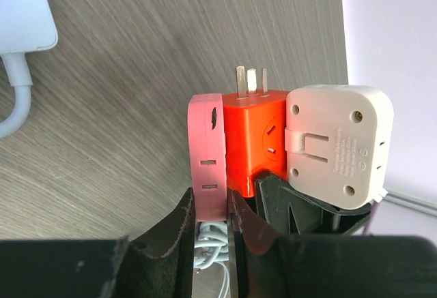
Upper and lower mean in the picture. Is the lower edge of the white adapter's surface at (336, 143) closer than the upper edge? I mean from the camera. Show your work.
Normal (right, down, forward): (-0.80, 0.25, -0.54)
Result: no
